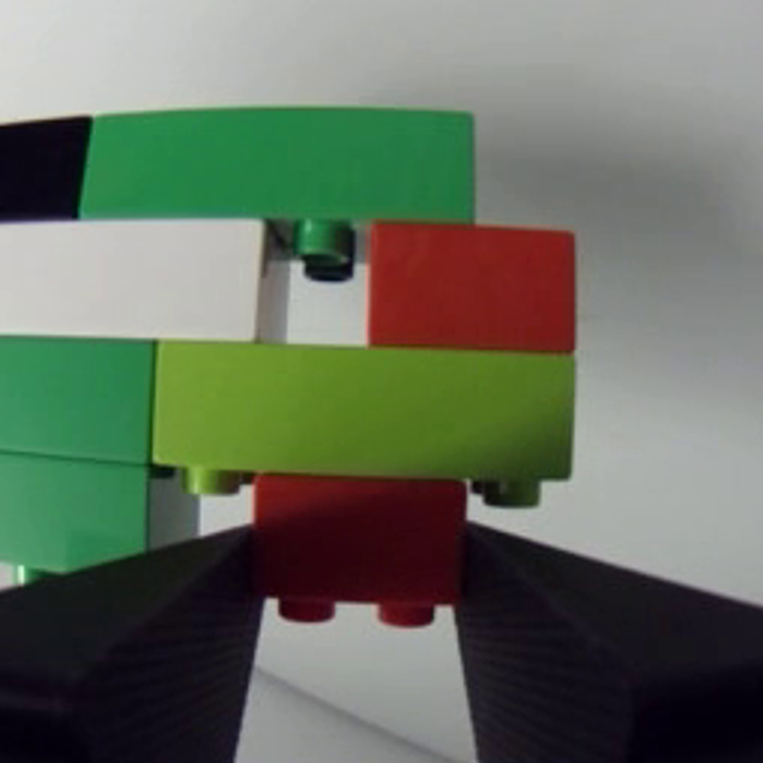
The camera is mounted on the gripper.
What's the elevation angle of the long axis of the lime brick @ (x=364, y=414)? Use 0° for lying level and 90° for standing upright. 17 degrees
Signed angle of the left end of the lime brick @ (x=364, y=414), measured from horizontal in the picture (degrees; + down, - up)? -2
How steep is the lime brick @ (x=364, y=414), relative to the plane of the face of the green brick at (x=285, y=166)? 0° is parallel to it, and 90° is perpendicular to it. 0 degrees
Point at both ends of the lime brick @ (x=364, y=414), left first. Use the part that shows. (x=154, y=404) and (x=573, y=420)
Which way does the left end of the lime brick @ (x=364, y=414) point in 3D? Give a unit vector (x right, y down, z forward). x=-1.00, y=-0.04, z=-0.01
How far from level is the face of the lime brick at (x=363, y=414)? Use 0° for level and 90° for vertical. 55 degrees
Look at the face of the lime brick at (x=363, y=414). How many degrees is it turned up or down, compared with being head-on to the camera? 2 degrees up
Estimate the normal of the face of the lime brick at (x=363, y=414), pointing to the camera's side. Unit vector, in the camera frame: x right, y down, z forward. x=0.02, y=-0.09, z=-1.00
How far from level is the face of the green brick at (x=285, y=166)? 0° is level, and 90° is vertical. 52 degrees
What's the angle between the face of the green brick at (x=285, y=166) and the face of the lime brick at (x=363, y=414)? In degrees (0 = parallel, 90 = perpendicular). 3 degrees
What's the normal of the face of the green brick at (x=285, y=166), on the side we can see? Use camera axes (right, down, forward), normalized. x=0.01, y=-0.03, z=-1.00
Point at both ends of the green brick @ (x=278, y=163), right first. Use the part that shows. (x=475, y=173) and (x=81, y=164)
